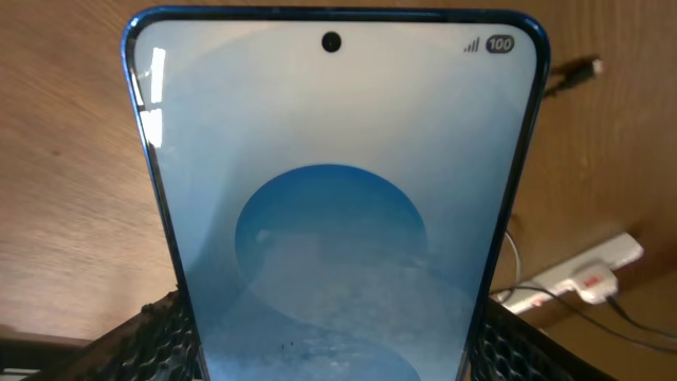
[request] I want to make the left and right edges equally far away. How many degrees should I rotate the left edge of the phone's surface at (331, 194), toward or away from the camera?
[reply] Turn it toward the camera by 3 degrees.
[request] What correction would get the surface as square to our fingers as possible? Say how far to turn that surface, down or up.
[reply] Turn it down by 1 degree.
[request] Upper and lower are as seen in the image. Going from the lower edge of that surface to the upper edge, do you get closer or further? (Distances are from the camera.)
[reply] Closer.
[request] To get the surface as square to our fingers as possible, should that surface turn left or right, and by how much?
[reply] Turn it right by 2 degrees.
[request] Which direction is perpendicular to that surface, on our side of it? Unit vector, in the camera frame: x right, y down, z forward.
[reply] (-0.04, 0.43, -0.90)
